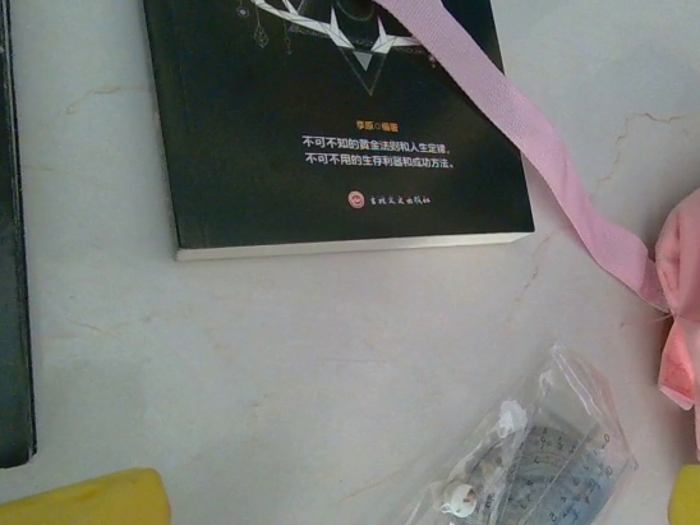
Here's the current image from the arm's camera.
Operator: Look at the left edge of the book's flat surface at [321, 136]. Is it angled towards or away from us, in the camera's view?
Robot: Towards us
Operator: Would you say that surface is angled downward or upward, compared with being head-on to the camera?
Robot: Upward
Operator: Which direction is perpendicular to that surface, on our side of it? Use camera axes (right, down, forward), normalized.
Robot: (0.41, -0.22, -0.89)
